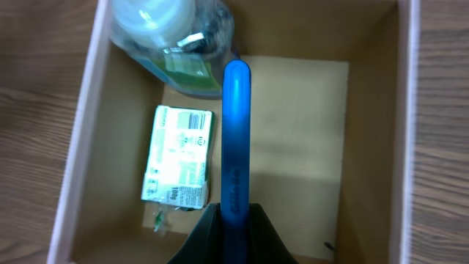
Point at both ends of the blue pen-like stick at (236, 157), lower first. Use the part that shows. (236, 263) and (236, 60)
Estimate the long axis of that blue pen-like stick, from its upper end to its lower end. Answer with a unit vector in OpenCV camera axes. [0.00, 1.00, -0.04]
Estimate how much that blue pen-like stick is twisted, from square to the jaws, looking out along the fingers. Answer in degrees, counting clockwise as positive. 0
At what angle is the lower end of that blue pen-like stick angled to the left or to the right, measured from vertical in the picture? 0 degrees
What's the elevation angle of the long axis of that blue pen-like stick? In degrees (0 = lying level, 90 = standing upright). 5 degrees
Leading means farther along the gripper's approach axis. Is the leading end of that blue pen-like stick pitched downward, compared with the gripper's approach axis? No
